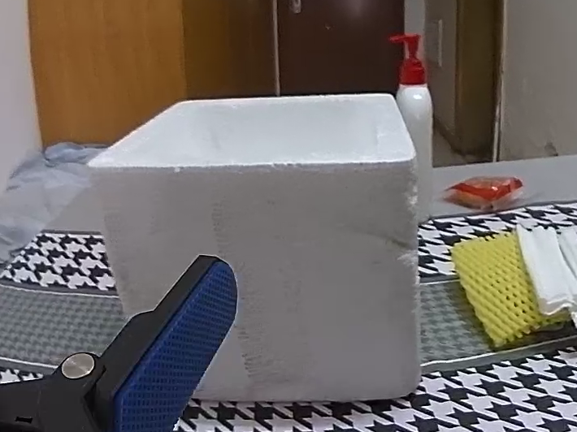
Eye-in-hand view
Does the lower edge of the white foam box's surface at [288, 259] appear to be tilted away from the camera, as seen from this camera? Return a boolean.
true

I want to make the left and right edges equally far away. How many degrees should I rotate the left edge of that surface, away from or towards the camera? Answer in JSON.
{"turn": "towards", "degrees": 7}

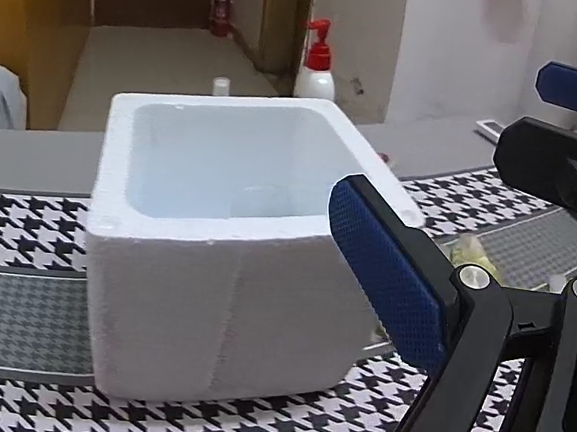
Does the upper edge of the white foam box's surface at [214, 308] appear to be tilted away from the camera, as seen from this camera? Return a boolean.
false

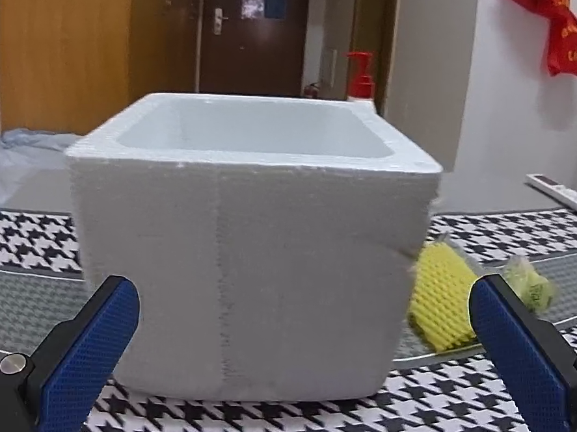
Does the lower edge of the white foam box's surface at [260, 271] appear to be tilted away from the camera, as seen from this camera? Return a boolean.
true

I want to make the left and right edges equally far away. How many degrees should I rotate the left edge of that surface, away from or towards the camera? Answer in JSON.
{"turn": "away", "degrees": 2}

